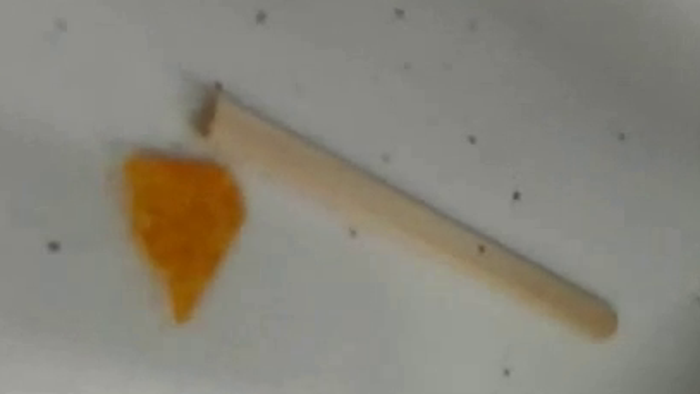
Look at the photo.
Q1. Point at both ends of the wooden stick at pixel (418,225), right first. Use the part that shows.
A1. (616,328) and (201,112)

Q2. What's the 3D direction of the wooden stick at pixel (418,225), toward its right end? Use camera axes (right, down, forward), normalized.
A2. x=0.79, y=0.40, z=0.47

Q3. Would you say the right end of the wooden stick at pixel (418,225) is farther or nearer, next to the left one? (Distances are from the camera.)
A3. Farther.

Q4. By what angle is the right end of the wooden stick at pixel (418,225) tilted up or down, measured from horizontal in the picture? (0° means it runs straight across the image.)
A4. 27 degrees down.

